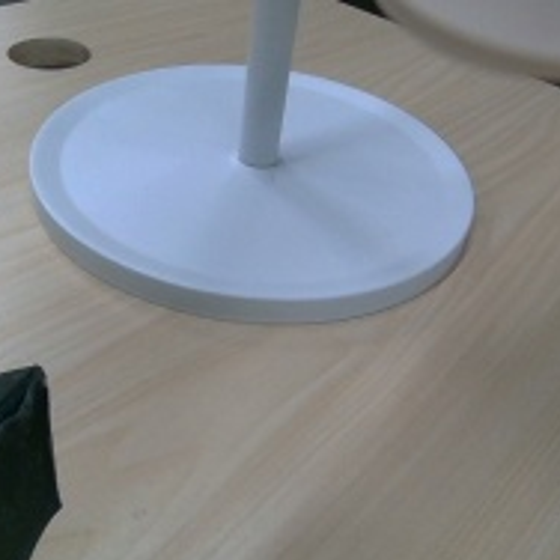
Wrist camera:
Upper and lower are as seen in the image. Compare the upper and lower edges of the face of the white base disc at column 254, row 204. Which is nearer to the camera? Lower.
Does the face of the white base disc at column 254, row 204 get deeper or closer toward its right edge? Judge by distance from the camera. Deeper.
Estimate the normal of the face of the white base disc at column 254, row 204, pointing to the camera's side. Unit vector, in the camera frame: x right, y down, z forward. x=0.14, y=-0.76, z=-0.63
